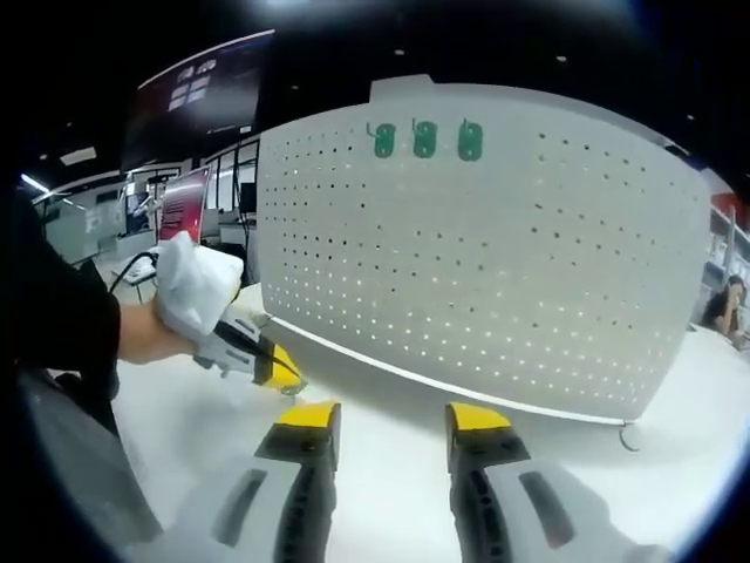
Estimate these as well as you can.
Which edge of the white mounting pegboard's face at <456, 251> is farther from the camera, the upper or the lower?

The lower edge.

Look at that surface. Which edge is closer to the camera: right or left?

The right edge.

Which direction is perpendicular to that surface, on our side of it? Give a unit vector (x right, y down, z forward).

x=-0.50, y=0.26, z=-0.83

